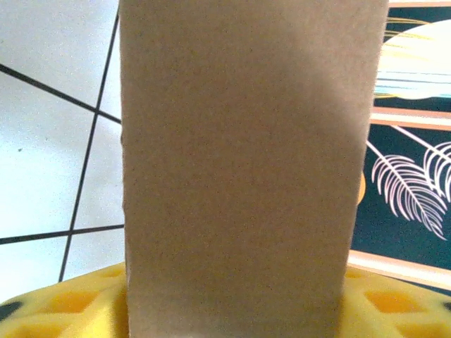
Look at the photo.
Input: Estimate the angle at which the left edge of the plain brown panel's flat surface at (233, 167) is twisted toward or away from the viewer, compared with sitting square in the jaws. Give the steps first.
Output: Normal (right, down, forward): x=0.04, y=0.20, z=-0.98
Line between the fingertips: x=1.00, y=0.00, z=0.00
Result: Toward by 2 degrees.
